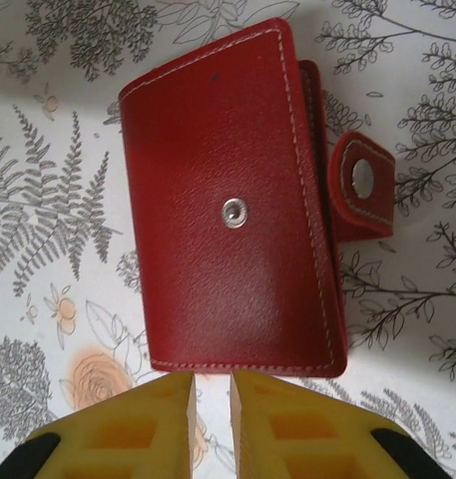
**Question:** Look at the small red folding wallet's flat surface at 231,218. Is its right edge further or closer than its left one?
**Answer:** Closer

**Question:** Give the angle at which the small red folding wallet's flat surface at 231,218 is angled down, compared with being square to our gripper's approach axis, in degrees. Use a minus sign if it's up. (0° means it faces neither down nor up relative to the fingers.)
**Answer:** -19

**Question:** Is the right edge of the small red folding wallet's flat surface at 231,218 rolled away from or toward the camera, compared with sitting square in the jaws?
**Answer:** Toward the camera

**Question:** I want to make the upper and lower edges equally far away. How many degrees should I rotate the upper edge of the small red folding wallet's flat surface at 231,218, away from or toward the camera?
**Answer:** Turn it 4 degrees away from the camera

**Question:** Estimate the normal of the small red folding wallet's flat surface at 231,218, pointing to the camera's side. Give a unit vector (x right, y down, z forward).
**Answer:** x=-0.46, y=0.10, z=-0.88

